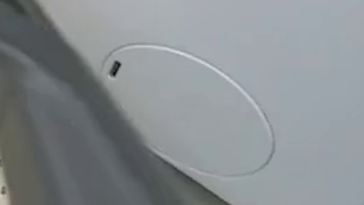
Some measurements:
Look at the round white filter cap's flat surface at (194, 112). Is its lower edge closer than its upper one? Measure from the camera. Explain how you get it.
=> Normal (right, down, forward): x=-0.39, y=0.65, z=-0.65
Result: nope
